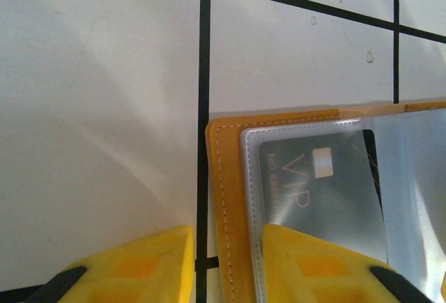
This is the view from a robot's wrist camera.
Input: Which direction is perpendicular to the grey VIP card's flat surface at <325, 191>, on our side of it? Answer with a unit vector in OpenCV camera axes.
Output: (0.39, -0.01, -0.92)
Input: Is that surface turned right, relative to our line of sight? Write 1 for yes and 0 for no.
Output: 1
